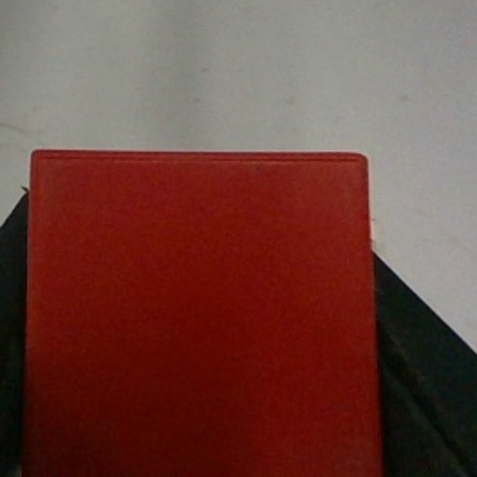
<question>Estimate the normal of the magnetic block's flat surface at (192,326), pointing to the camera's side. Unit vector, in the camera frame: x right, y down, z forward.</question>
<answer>x=0.13, y=0.10, z=-0.99</answer>
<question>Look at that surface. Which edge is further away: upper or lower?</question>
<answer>The lower edge.</answer>
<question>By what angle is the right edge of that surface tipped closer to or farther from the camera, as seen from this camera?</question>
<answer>4 deg farther from the camera.</answer>
